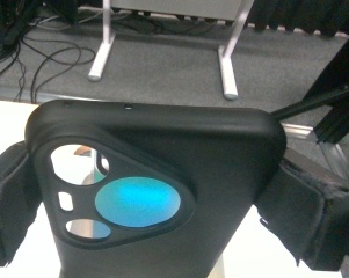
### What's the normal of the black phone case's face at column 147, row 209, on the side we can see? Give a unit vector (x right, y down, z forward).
x=0.15, y=0.53, z=-0.83

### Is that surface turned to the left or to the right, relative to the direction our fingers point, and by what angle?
2° left

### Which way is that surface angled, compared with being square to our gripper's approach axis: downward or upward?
down

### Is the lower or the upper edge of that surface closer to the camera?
upper

